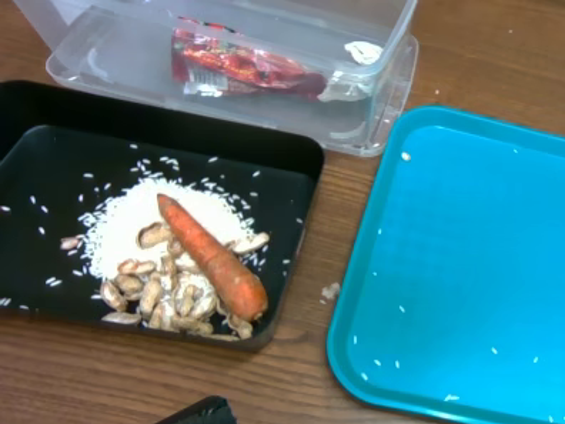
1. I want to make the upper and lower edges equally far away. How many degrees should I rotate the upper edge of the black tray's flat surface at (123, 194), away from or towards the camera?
Turn it 39 degrees towards the camera
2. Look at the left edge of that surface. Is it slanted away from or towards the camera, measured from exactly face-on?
Away
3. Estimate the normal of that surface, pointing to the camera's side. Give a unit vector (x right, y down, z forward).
[-0.13, -0.57, -0.81]
